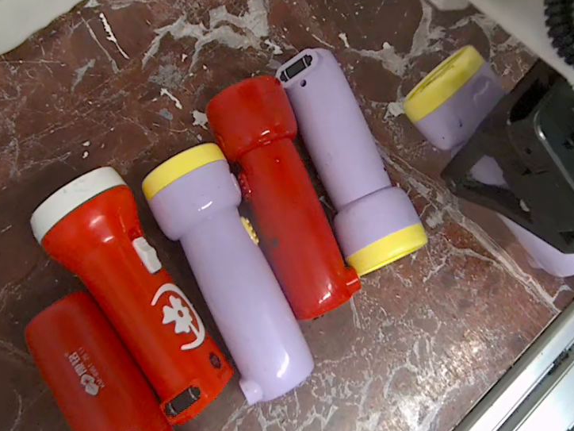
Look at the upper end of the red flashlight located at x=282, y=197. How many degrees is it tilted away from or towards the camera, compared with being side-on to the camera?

away from the camera by 5 degrees

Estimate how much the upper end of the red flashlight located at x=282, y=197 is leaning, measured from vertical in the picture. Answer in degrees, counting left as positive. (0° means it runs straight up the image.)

20

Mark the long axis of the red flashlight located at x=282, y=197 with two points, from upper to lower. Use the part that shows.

x=240, y=82 and x=325, y=313

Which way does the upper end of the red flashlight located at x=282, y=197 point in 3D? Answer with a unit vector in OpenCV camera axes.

(-0.37, -0.93, 0.04)

